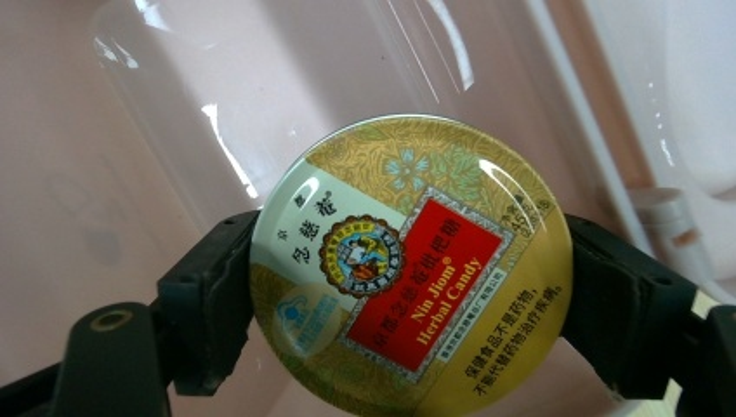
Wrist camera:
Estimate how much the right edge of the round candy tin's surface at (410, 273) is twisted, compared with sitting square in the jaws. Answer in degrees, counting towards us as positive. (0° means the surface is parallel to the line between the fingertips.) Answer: 3
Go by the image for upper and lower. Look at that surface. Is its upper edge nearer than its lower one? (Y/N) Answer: Y
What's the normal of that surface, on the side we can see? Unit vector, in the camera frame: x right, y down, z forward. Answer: (-0.05, 0.18, -0.98)
